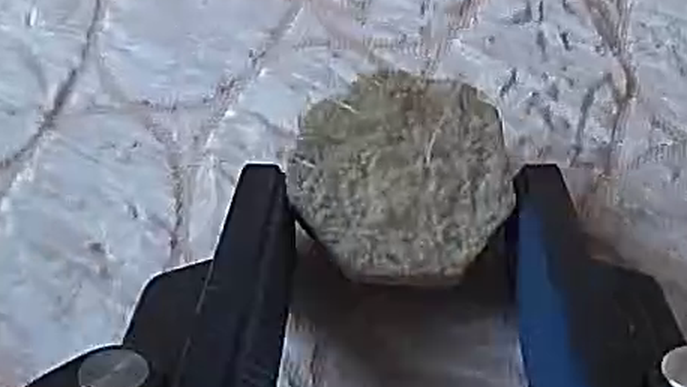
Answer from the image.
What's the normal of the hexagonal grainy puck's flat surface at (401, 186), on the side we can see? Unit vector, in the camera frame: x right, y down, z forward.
(-0.10, -0.22, -0.97)
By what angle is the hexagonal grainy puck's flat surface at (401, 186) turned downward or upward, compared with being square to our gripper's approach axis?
42 degrees upward.
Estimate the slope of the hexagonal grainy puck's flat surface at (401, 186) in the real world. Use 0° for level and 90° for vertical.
9 degrees.
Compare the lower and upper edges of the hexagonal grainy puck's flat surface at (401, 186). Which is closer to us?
The lower edge.
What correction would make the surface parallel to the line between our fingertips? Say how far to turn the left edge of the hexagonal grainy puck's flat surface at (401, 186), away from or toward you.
Turn it 4 degrees toward me.
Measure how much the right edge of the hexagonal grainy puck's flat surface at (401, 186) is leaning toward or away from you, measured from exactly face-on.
2 degrees toward me.
